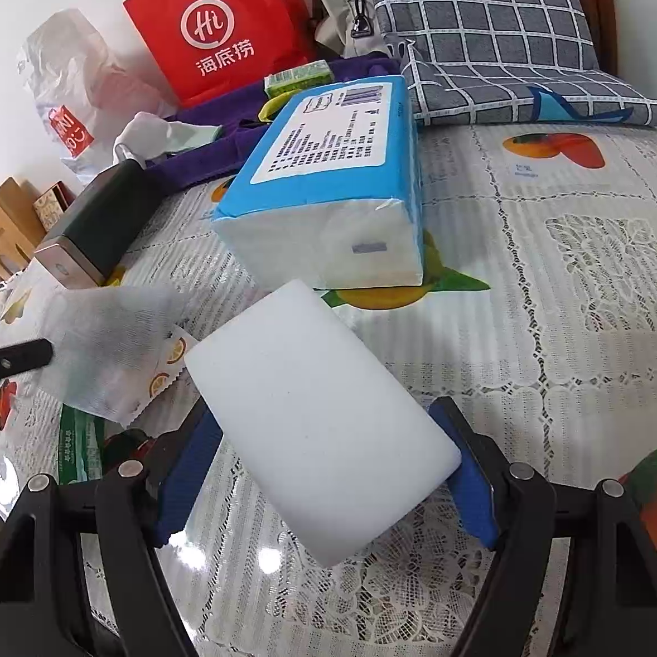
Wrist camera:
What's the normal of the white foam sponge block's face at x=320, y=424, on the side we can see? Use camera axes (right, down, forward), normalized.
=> (-0.12, -0.49, -0.86)
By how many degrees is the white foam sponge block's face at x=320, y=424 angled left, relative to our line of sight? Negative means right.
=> 8
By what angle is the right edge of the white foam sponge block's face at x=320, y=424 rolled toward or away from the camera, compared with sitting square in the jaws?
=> 7° toward.
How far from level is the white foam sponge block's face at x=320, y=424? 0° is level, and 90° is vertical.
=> 11°.
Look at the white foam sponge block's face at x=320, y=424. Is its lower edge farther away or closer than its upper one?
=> Closer.
